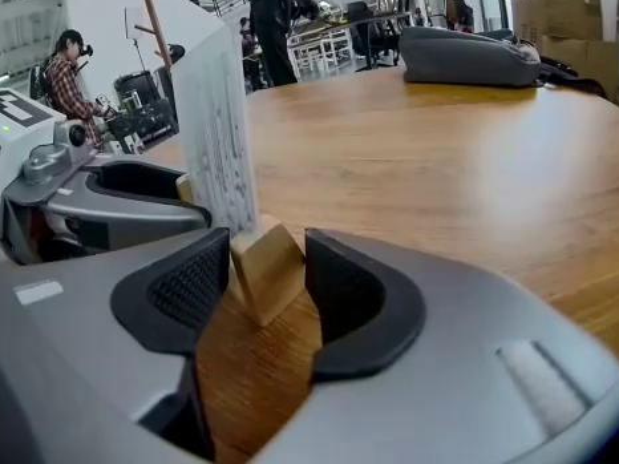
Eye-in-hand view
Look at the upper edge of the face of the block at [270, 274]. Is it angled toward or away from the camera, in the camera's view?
toward the camera
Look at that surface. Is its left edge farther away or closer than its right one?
closer
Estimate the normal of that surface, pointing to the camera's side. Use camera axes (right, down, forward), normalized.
x=0.66, y=0.37, z=-0.66
